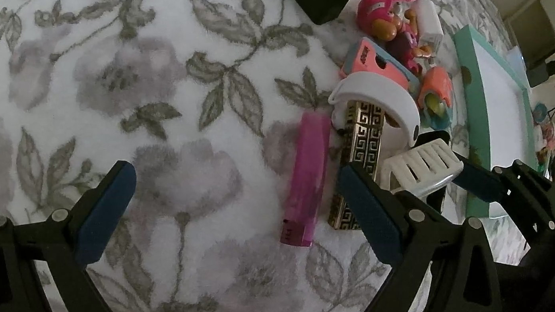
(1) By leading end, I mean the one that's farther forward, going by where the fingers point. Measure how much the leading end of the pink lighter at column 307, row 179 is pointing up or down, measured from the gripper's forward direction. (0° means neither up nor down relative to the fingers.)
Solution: 53 deg up
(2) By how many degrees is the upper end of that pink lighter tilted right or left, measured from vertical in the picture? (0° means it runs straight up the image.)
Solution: 9 deg right
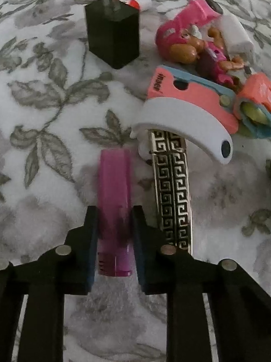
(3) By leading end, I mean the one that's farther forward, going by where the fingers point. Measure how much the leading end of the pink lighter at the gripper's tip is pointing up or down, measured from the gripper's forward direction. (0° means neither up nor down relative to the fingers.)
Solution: 57 deg up
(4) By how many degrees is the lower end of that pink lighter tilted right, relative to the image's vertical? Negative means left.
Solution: 1
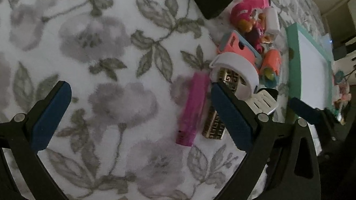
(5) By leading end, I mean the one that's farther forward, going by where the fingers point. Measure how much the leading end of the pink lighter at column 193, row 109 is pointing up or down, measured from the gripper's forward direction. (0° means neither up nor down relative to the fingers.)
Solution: 48 deg up
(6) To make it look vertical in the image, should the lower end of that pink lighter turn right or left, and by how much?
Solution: turn it 16 deg right
